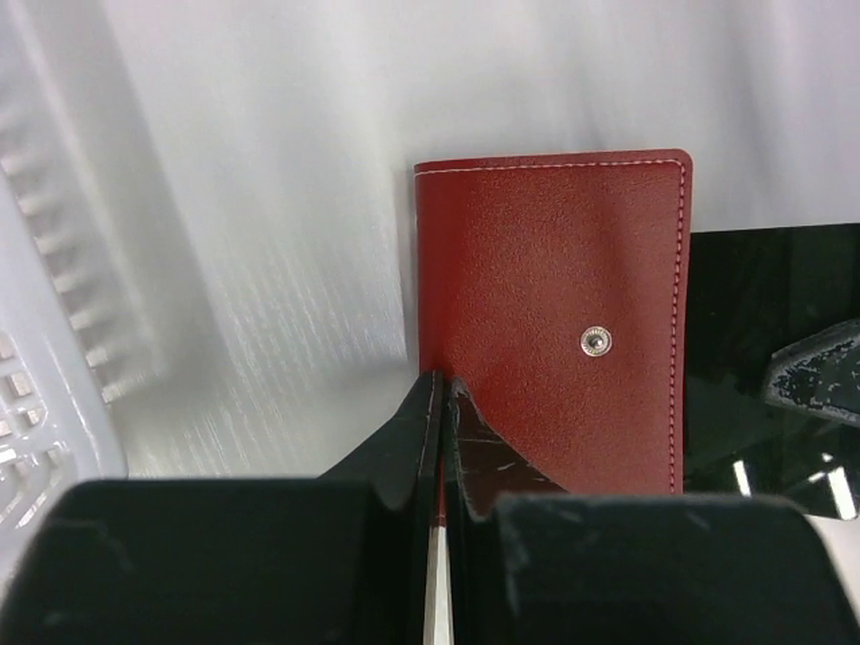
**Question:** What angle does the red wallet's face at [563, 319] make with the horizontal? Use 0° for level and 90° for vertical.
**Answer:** 20 deg

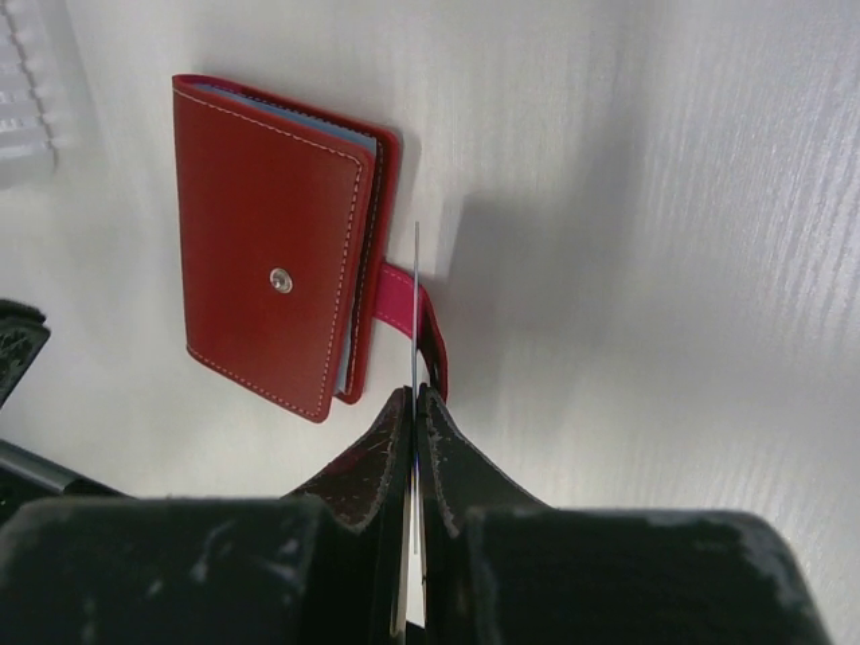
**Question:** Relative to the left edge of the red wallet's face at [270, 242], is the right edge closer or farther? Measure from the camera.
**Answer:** closer

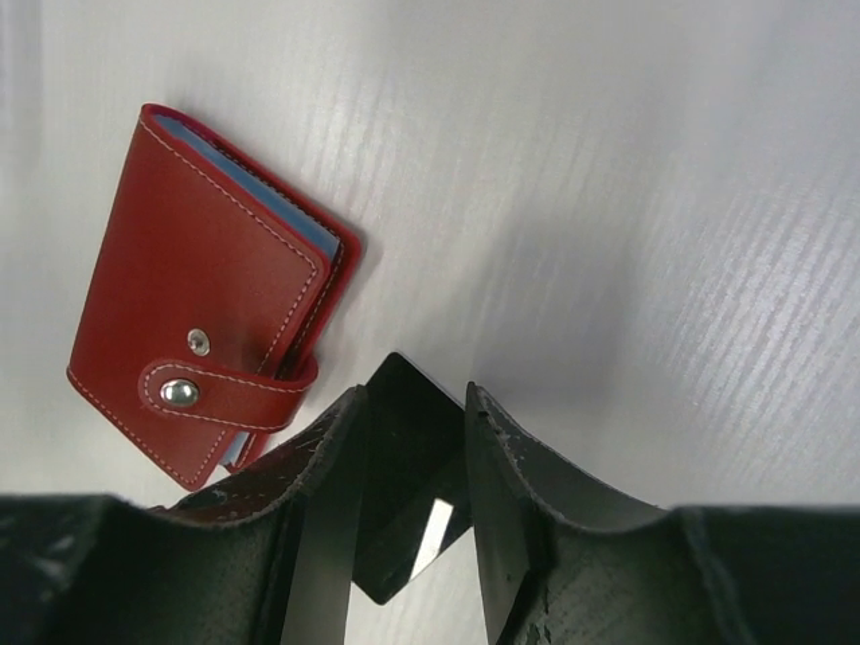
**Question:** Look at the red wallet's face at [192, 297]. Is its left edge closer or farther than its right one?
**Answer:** farther

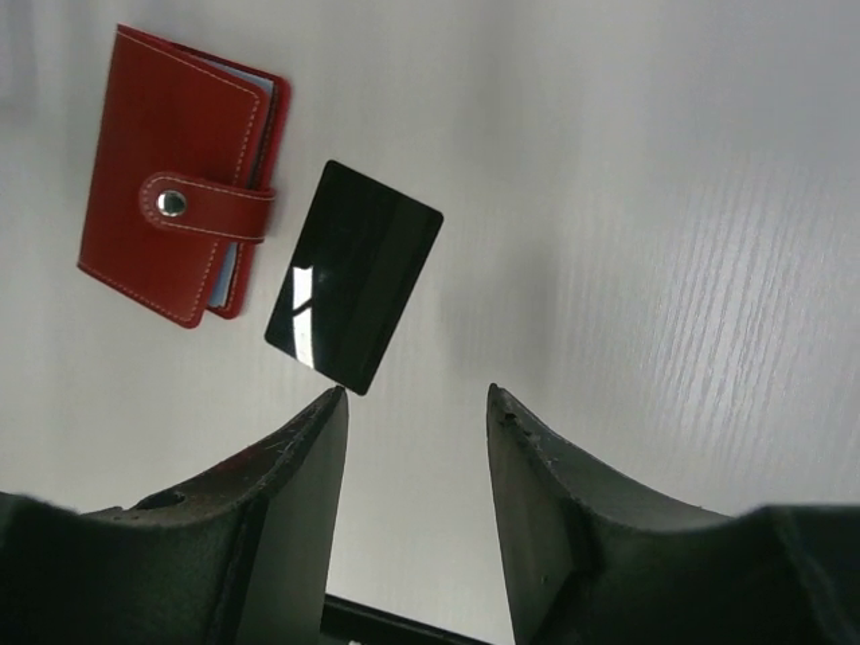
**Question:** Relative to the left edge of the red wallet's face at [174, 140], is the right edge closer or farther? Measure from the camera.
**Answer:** closer

